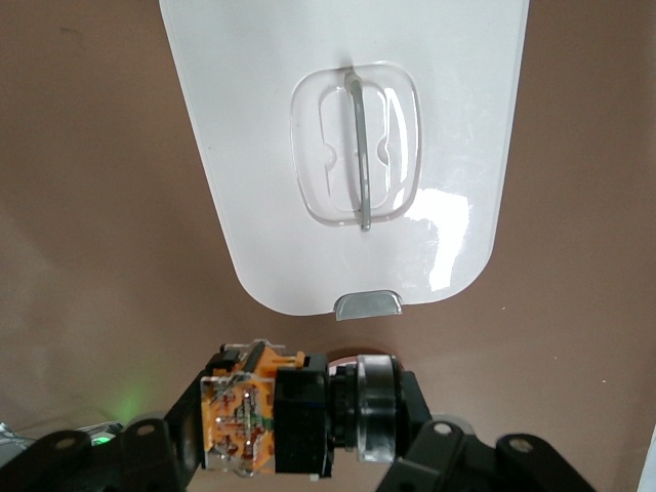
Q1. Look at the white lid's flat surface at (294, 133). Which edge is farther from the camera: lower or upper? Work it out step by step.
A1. Normal (right, down, forward): x=0.03, y=0.54, z=-0.84
Result: lower

